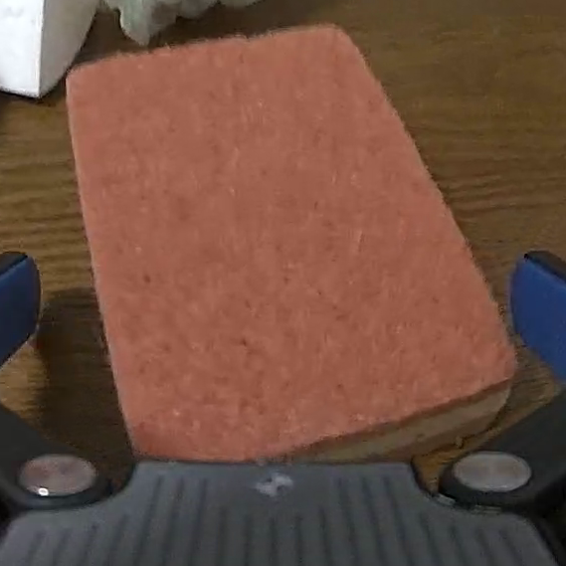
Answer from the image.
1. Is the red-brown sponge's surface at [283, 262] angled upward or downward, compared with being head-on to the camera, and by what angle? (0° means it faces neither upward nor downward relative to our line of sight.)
31° up
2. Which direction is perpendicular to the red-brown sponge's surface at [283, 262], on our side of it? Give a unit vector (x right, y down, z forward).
[0.02, -0.49, -0.87]
